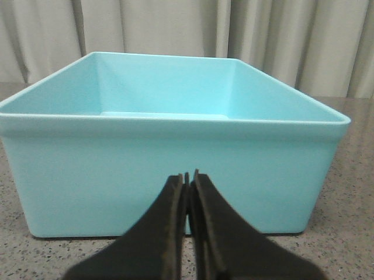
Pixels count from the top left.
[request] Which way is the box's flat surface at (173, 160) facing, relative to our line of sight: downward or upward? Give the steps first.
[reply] Normal (right, down, forward): [0.06, 0.48, -0.87]
Result: Downward
